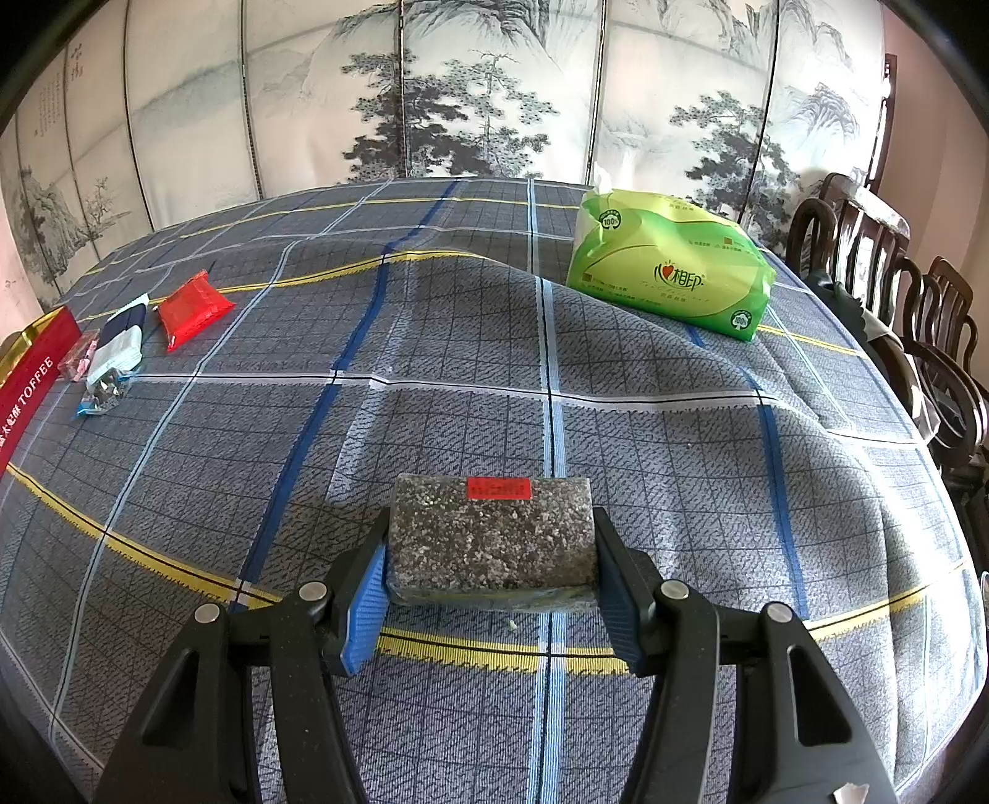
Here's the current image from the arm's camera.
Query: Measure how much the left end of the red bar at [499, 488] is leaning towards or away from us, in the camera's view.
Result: Towards us by 4°
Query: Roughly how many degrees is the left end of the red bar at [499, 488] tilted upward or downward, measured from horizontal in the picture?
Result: Upward by 1°
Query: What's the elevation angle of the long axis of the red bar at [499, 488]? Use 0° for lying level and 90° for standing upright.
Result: 2°
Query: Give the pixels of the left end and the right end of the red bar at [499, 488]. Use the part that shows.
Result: [466, 487] and [531, 488]
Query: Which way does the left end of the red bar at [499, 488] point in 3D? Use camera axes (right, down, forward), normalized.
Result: [-1.00, -0.03, -0.06]
